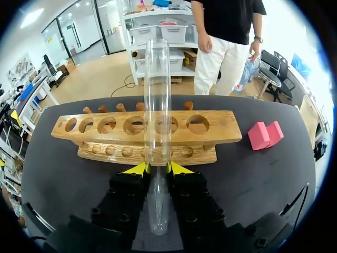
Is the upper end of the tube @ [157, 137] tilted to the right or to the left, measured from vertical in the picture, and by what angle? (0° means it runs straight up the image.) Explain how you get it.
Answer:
Ends: upper [157, 39]; lower [159, 234]
Result: 1° to the left
